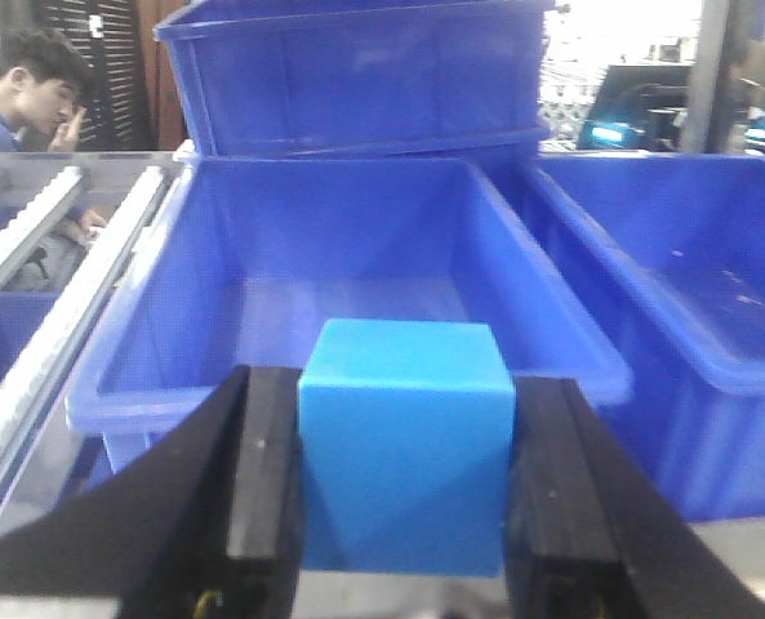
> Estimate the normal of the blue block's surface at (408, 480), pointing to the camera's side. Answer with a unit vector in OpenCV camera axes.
x=0.01, y=0.44, z=-0.90
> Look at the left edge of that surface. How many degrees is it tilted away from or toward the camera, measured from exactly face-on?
3 degrees toward the camera
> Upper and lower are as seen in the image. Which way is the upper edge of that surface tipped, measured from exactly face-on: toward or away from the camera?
Toward the camera
